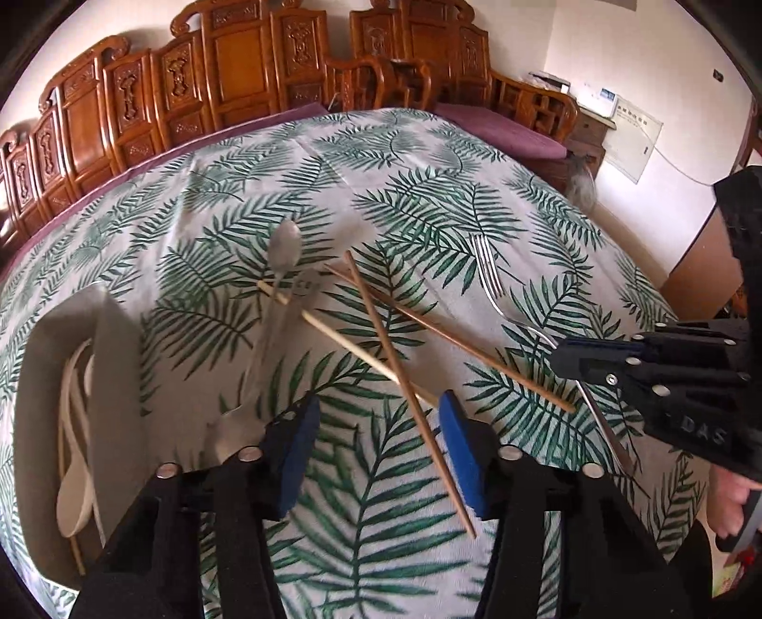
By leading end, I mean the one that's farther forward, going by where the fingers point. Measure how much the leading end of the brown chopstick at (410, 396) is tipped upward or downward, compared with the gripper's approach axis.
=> 42 deg up
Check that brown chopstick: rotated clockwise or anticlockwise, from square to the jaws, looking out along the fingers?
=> anticlockwise
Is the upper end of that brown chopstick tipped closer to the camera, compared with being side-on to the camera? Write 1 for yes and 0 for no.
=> 0
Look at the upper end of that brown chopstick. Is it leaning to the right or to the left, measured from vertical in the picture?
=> left
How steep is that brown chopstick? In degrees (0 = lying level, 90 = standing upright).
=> 1 deg
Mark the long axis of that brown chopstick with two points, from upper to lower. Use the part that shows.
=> (346, 251) and (473, 538)
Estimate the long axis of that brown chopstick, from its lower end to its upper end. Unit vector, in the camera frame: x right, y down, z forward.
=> x=-0.35, y=-0.76, z=0.54
